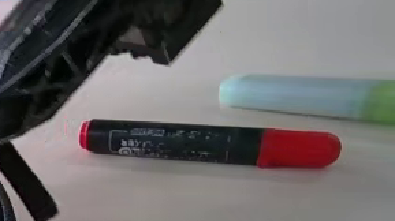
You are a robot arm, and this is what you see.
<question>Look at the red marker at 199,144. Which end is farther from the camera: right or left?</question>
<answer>the left end</answer>
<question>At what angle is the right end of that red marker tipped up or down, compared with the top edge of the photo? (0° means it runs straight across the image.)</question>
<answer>down by 4 deg</answer>
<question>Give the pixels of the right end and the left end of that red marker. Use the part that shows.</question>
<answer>340,154 and 79,135</answer>
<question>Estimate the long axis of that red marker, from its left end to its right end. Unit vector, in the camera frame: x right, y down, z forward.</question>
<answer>(0.98, 0.10, -0.18)</answer>
